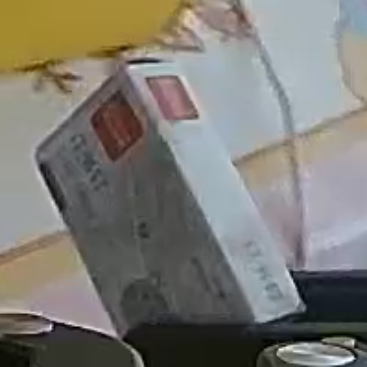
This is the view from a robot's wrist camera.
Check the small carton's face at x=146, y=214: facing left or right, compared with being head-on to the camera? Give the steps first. Normal (right, down, forward): [-0.58, 0.04, -0.82]
Result: left
